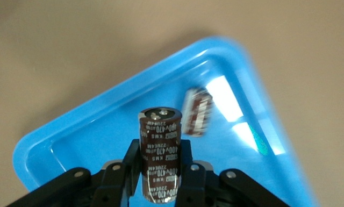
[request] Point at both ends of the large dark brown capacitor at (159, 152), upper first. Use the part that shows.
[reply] (159, 107) and (160, 203)
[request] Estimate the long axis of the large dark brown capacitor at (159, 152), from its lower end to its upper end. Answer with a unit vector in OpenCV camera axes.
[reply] x=0.00, y=-0.97, z=-0.24
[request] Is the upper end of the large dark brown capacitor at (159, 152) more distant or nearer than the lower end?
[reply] Nearer.
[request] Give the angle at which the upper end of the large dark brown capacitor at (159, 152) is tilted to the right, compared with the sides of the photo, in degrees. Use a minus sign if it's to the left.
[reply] -1
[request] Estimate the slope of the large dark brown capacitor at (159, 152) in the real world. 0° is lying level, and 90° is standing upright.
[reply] 2°.
